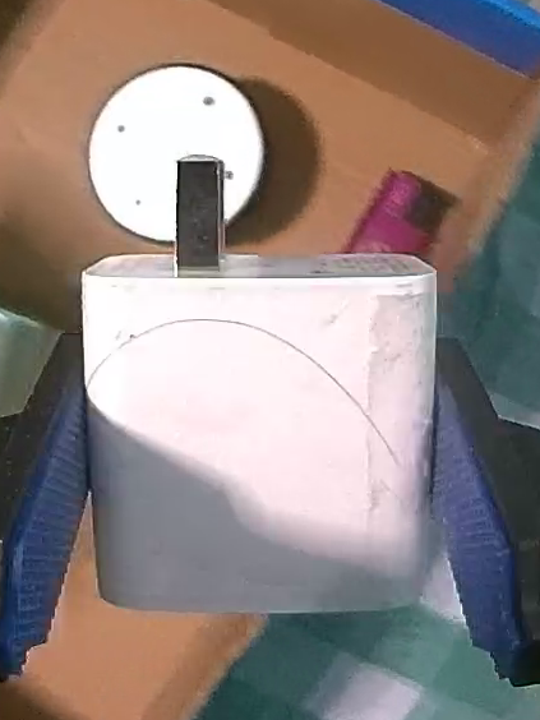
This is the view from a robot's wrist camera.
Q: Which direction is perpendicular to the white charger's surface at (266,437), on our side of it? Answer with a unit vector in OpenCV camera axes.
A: [0.02, 0.23, -0.97]
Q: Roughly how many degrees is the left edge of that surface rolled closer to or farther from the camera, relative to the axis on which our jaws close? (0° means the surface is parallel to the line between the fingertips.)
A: 0°
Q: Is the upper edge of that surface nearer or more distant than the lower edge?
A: Nearer
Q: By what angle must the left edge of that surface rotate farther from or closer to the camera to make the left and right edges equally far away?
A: Turn it 1° farther from the camera
